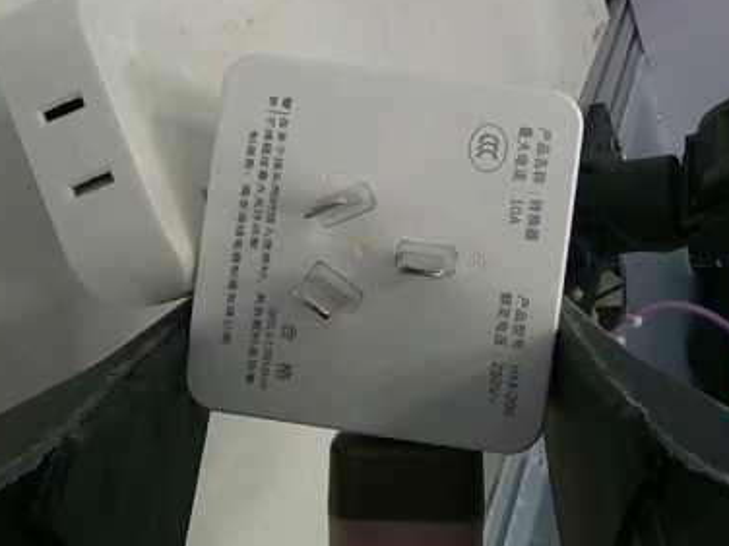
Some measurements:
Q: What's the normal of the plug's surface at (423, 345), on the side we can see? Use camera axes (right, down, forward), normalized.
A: (-0.11, 0.10, -0.99)
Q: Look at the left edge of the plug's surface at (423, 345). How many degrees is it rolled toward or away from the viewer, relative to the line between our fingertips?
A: Away from the viewer by 3°.
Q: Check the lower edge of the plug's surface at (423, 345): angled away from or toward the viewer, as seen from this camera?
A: Away from the viewer.
